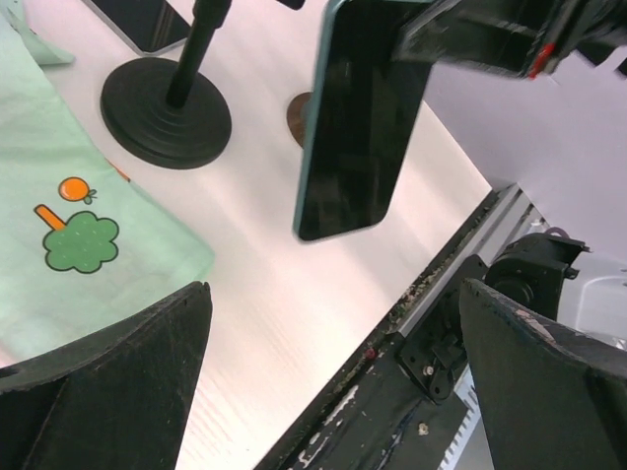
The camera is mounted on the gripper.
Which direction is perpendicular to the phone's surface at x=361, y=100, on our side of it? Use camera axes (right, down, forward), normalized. (0.36, 0.66, -0.66)
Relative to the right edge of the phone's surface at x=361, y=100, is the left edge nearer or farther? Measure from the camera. Nearer
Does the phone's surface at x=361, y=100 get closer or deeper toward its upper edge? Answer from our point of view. Closer
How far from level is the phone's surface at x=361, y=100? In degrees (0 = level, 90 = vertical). 64°
